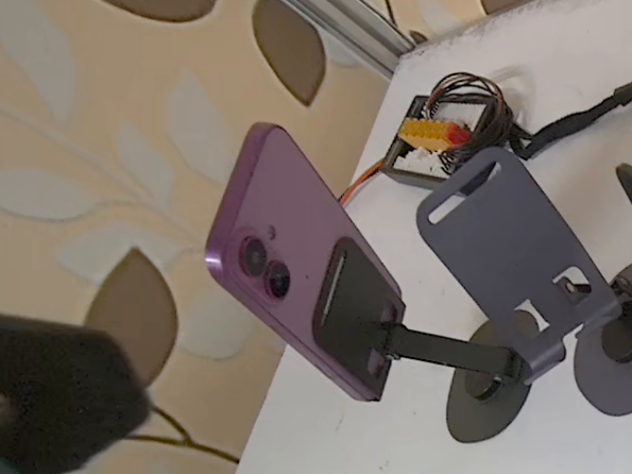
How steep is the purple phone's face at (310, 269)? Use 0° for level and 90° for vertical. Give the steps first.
Normal (right, down, forward): x=0.87, y=0.05, z=-0.49
Up: x=-0.84, y=-0.45, z=-0.30
Result: 53 degrees

